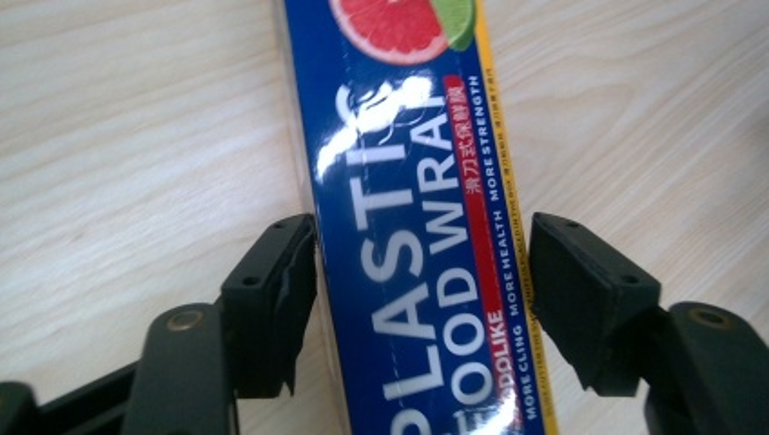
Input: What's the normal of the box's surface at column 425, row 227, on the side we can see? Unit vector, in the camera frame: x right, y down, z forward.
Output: x=0.17, y=-0.11, z=-0.98
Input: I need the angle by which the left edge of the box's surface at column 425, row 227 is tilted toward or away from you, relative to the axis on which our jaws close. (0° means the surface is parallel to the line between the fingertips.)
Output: Toward by 10°
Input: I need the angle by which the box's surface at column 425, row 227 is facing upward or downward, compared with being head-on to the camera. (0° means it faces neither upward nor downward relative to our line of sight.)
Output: Up by 5°
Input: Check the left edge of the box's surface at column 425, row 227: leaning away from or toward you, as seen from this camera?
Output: Toward
